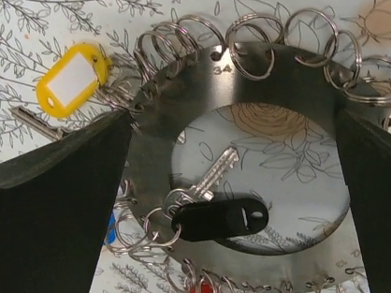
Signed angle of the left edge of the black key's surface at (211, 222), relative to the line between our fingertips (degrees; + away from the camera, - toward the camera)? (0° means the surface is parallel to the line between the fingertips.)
8

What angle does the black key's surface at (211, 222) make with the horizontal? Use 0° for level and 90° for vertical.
6 degrees

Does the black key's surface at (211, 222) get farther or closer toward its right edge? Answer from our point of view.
closer

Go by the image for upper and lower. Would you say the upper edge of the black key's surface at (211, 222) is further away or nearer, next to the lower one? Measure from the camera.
nearer

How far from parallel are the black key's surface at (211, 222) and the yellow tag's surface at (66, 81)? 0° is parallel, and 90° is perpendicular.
5 degrees

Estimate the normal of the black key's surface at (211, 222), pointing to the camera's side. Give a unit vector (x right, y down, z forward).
[-0.25, 0.44, -0.86]

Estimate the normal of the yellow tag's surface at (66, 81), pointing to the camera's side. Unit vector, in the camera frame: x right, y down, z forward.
[-0.33, 0.45, -0.83]

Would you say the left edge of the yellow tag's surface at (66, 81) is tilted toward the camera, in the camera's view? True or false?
false

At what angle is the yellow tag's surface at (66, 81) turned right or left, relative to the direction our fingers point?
left by 16 degrees

